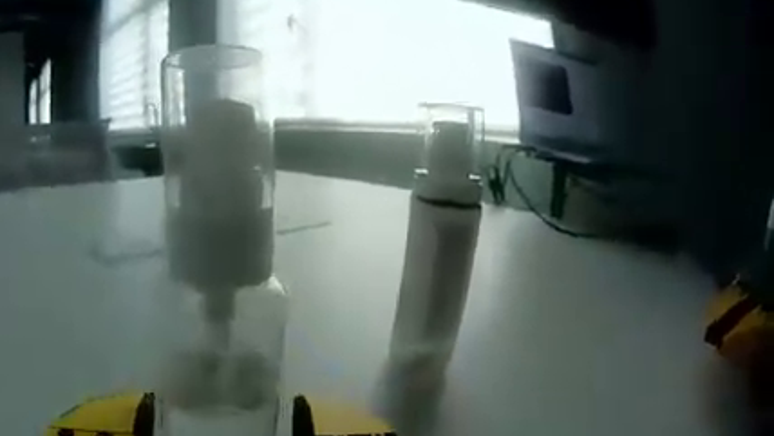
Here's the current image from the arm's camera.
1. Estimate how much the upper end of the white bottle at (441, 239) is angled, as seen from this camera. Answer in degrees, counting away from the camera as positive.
-12
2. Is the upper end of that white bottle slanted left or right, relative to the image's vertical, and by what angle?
right by 9 degrees
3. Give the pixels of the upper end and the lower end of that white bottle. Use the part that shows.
(452, 104) and (412, 372)
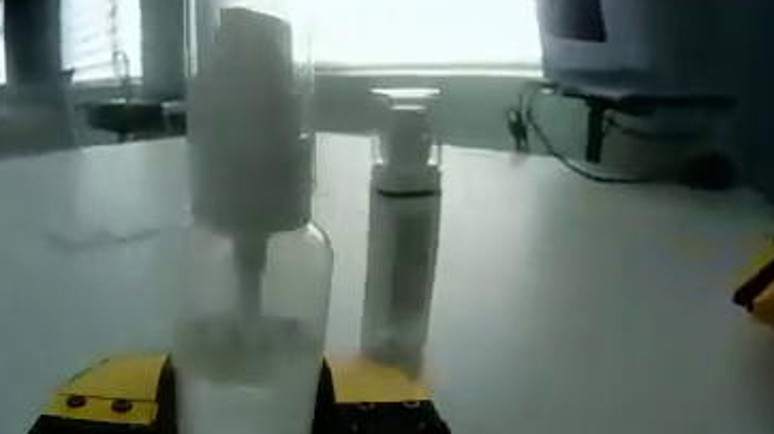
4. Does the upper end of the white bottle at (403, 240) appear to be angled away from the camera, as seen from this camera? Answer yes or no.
no
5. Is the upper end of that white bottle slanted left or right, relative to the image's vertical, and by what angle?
right by 3 degrees
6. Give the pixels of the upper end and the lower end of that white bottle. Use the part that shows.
(404, 105) and (391, 374)
